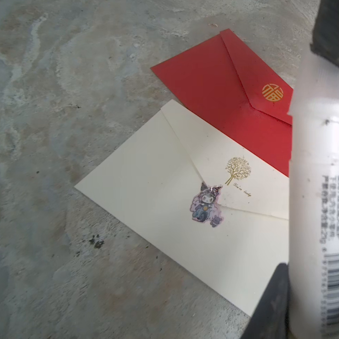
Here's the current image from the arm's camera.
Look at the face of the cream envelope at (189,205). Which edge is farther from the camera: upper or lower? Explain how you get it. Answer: Normal (right, down, forward): (-0.30, -0.34, -0.89)
Result: Upper.
